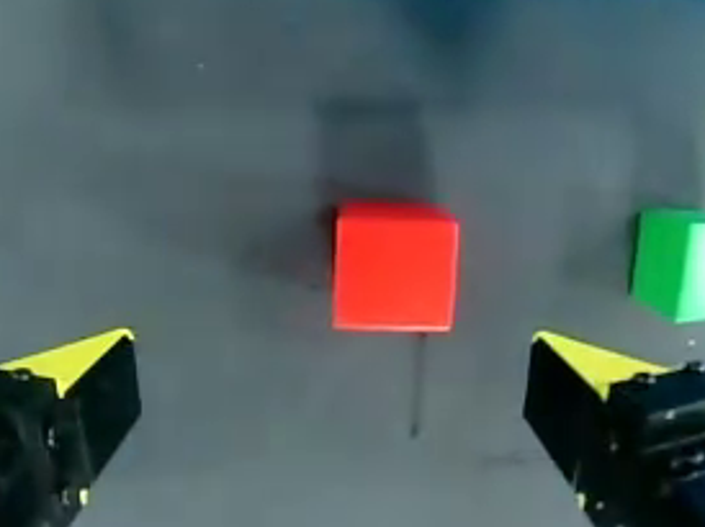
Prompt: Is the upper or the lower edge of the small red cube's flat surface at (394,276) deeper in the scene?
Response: The lower edge

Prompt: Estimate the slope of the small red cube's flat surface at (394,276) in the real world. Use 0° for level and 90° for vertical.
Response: 1°

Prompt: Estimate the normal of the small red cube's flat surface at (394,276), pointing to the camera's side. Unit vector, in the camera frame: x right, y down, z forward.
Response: [0.02, 0.24, -0.97]

